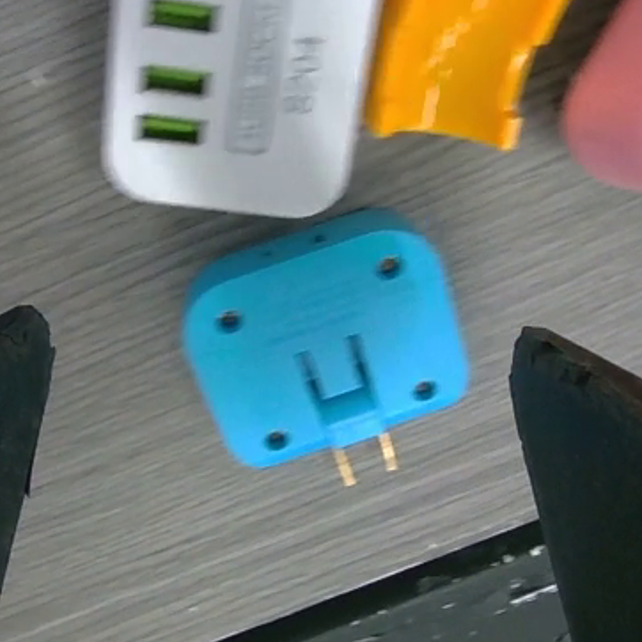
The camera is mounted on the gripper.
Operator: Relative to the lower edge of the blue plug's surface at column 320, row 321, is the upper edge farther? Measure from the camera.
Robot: no
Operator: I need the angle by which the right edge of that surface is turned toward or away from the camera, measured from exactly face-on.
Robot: away from the camera by 9°
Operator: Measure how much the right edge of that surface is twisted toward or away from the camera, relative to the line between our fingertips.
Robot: away from the camera by 6°
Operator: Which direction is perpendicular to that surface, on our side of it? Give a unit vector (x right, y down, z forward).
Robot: x=0.14, y=0.43, z=-0.89
